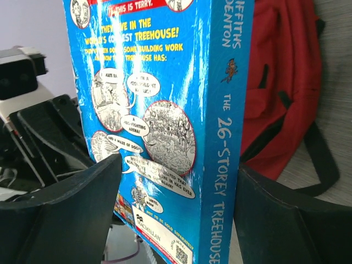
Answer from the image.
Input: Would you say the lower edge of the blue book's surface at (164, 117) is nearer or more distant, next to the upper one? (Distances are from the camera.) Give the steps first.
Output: Normal (right, down, forward): [-0.68, 0.23, -0.70]
Result: More distant.
